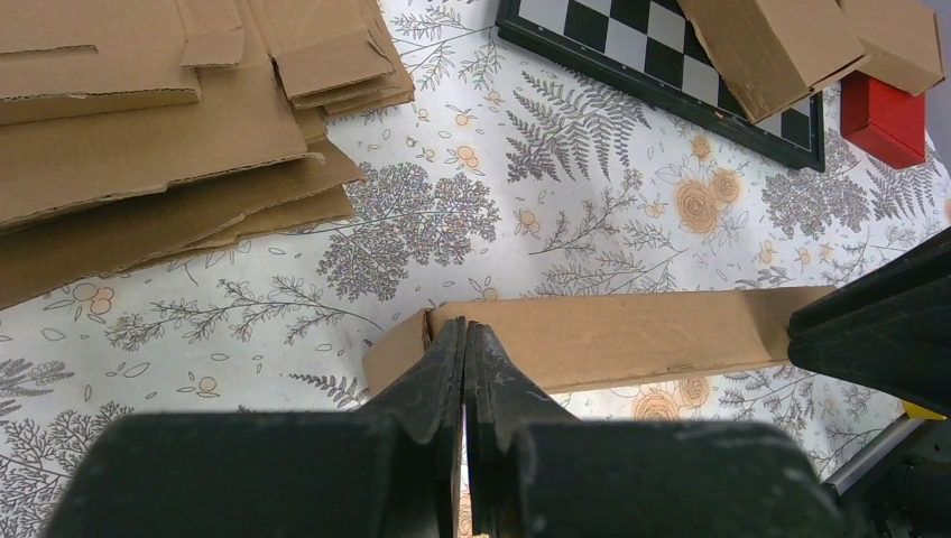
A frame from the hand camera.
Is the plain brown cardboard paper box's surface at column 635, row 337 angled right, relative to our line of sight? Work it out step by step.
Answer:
Normal (right, down, forward): [0.33, -0.33, -0.88]
Result: Yep.
